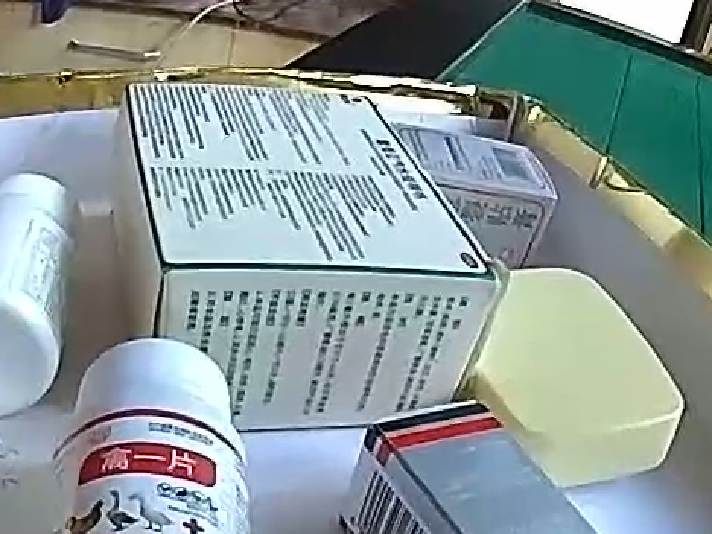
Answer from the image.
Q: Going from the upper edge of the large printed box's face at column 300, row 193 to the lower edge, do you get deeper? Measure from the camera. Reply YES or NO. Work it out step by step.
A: Normal (right, down, forward): x=0.22, y=-0.84, z=-0.50
Result: NO
